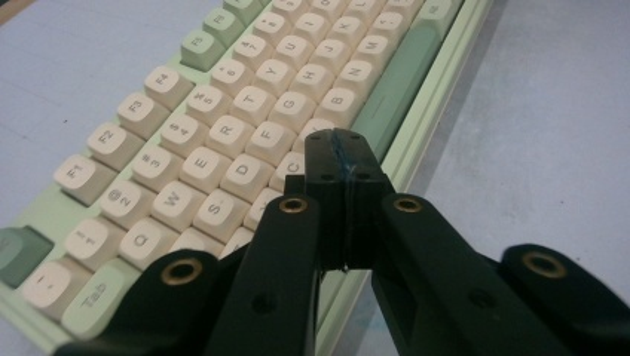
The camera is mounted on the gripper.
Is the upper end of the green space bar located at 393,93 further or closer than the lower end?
Further
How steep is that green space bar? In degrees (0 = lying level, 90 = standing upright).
0°
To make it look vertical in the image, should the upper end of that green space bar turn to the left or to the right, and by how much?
Turn it 28° to the left
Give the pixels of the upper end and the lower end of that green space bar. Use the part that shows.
428,25 and 362,152
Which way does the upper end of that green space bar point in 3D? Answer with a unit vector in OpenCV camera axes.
(0.46, -0.80, 0.38)
